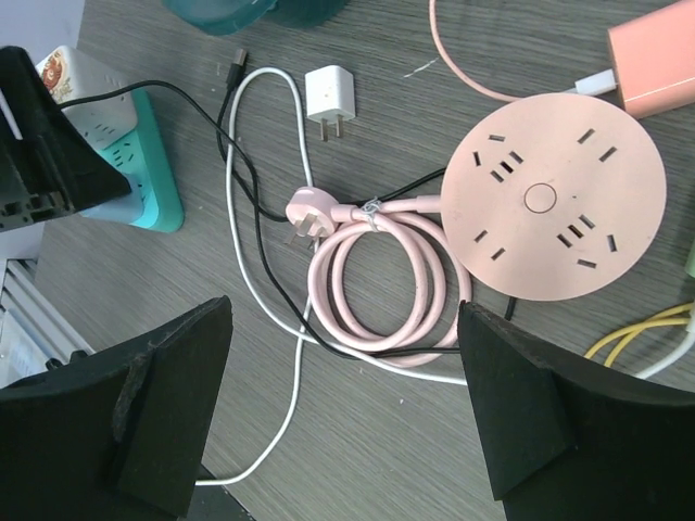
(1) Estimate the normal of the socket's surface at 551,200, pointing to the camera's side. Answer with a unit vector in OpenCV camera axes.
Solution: x=-0.51, y=0.03, z=-0.86
